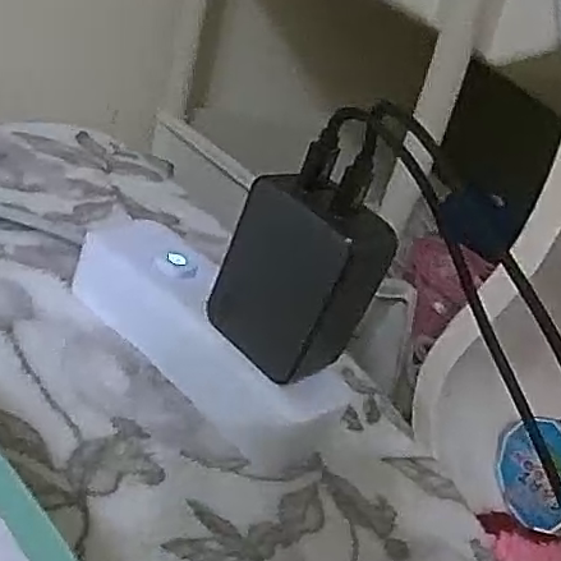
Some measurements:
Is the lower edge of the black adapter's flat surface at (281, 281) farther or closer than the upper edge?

farther

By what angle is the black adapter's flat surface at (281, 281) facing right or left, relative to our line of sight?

32 degrees left

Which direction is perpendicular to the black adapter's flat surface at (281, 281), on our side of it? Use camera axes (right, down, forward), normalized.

[-0.51, 0.22, -0.83]

